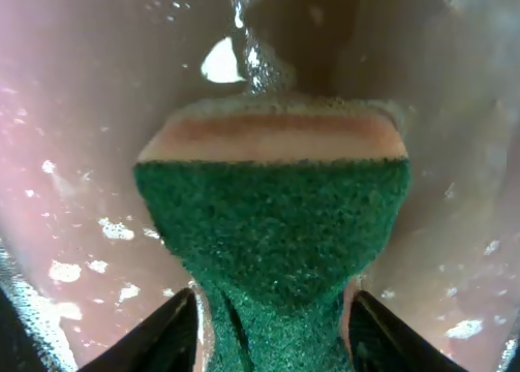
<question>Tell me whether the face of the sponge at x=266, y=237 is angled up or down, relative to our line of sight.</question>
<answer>Down</answer>
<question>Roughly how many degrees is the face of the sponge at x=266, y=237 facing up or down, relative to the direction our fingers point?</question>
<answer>1 degree down</answer>
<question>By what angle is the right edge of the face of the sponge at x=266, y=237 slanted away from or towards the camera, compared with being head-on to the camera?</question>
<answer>2 degrees towards</answer>
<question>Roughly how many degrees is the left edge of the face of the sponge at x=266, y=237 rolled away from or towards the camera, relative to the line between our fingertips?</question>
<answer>0 degrees</answer>
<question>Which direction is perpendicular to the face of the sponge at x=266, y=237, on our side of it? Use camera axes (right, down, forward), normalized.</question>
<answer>[-0.05, 0.43, -0.90]</answer>
